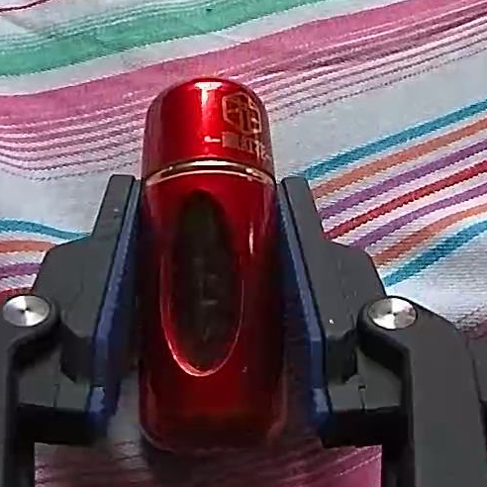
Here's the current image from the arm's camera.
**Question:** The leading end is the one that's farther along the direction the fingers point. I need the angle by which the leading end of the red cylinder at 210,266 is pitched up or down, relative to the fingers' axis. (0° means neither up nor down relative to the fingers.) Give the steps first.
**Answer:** Ends: upper 204,79; lower 217,451
Axis, lower to upper (right, down, forward): (-0.06, -0.97, 0.25)
Fingers: (-0.07, -0.57, 0.82)
Result: up by 41°

